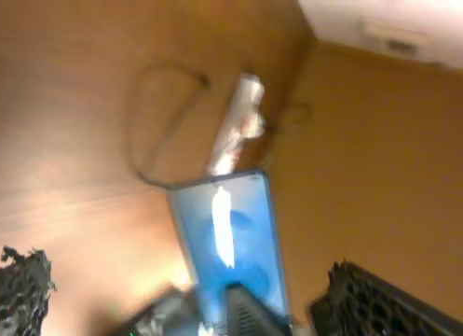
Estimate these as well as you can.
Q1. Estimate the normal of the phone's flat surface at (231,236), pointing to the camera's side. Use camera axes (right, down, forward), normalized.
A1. [0.02, 0.27, -0.96]

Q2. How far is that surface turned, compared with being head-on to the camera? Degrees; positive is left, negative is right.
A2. -1

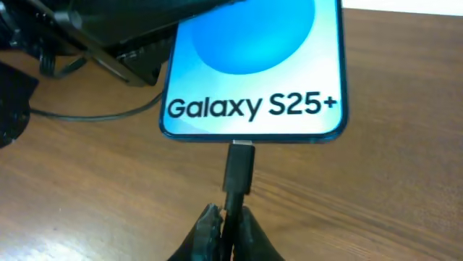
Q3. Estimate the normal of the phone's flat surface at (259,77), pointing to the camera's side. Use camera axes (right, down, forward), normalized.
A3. [-0.28, -0.25, -0.93]

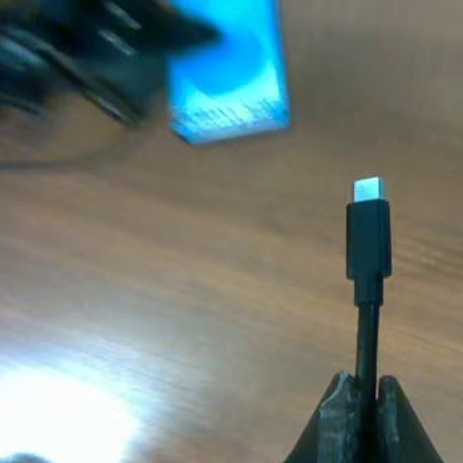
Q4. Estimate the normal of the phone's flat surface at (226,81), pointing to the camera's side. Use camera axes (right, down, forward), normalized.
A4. [-0.37, -0.17, -0.91]

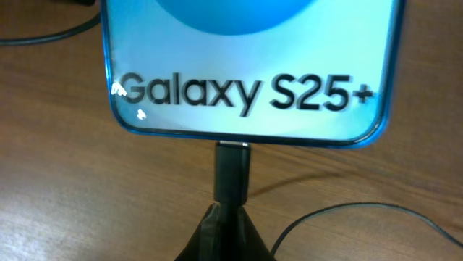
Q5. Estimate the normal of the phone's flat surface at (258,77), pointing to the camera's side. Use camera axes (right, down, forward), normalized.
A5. [-0.19, 0.24, -0.95]

